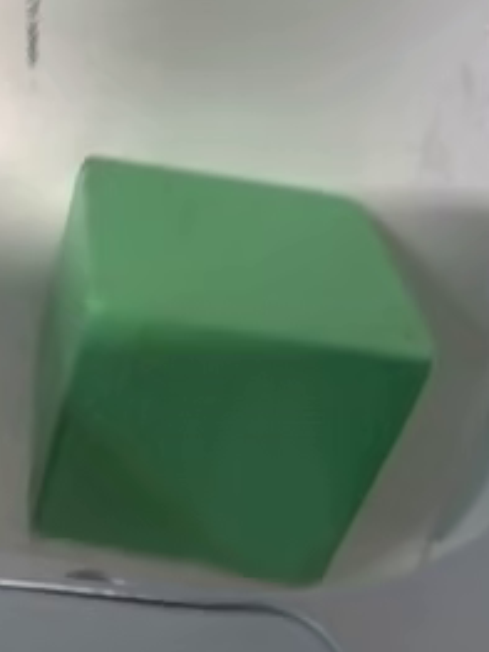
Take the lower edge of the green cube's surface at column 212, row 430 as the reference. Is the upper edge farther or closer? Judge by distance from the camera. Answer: closer
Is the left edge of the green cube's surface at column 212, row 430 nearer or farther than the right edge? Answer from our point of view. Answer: nearer
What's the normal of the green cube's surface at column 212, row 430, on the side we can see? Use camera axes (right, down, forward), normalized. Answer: (0.16, 0.52, -0.84)
